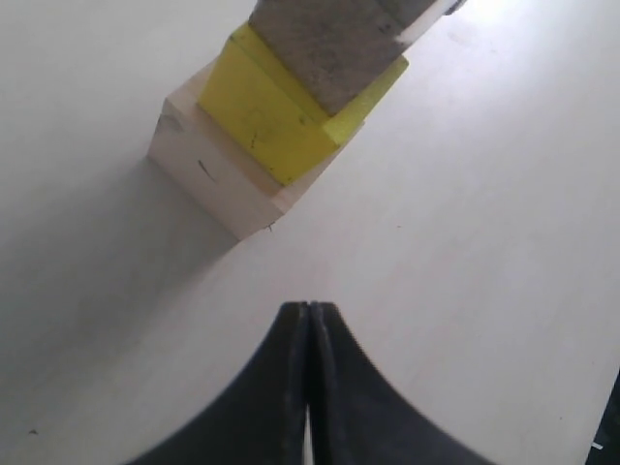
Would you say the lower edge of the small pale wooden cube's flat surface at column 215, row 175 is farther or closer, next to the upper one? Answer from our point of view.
farther

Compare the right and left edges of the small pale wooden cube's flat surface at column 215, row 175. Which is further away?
the left edge

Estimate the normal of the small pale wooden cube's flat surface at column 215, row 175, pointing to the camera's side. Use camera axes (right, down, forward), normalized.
x=-0.60, y=0.66, z=-0.44

